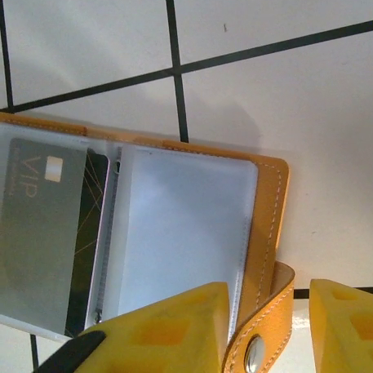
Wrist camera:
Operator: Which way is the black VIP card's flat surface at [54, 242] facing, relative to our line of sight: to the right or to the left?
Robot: Left
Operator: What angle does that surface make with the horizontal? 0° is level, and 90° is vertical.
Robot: 2 degrees
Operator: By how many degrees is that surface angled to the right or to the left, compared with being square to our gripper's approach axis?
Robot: Left by 14 degrees
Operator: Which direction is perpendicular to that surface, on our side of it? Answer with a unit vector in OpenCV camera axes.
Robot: x=-0.44, y=0.03, z=-0.90
